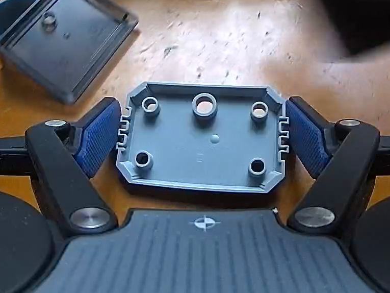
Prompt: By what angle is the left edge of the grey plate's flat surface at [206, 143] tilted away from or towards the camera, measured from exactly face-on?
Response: away by 5°

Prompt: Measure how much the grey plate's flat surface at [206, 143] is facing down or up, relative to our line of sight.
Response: up by 21°

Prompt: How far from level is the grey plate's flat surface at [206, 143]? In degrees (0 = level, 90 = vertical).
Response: 7°

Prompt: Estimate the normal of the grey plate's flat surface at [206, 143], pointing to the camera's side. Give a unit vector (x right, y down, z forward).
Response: x=-0.11, y=-0.34, z=-0.93

